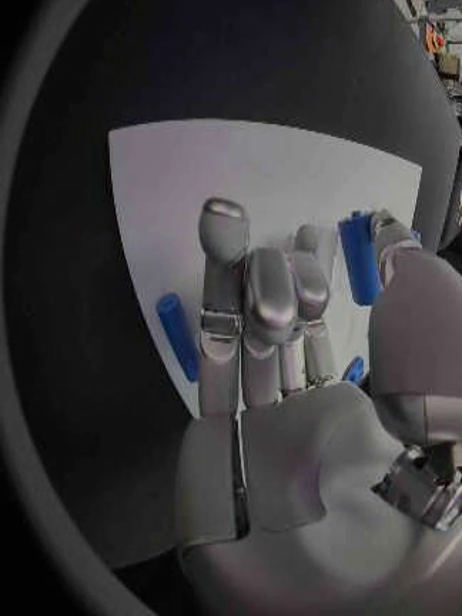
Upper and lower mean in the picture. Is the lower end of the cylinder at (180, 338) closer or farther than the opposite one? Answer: farther
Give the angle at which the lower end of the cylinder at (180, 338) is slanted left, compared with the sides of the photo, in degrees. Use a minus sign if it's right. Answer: -19
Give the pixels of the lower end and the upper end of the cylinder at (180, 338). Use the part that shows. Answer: (196, 381) and (166, 294)
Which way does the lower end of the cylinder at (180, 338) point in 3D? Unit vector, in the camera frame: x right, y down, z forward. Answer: (0.19, 0.84, 0.51)
